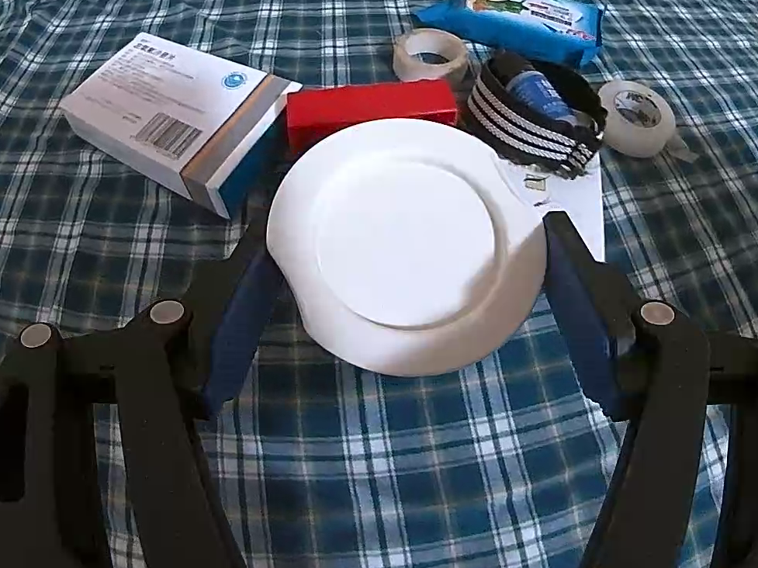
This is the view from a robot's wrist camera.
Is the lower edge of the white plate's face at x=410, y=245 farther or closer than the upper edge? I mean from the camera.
closer
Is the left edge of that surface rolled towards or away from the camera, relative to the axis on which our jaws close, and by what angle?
towards the camera by 5°
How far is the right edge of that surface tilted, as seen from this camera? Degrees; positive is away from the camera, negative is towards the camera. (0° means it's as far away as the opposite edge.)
6
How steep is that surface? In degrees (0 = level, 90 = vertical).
10°
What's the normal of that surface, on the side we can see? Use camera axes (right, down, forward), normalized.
[0.04, -0.27, -0.96]
